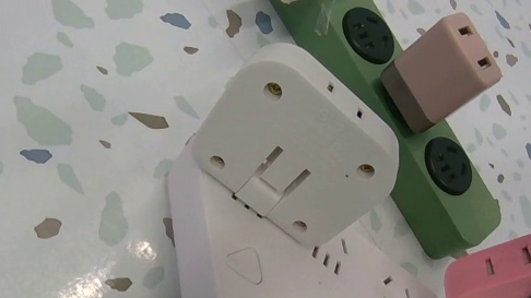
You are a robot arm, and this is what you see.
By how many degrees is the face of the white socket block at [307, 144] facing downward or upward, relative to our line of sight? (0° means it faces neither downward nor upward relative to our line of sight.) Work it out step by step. Normal (right, down, forward): x=-0.27, y=0.52, z=-0.81
Result: 31 deg down
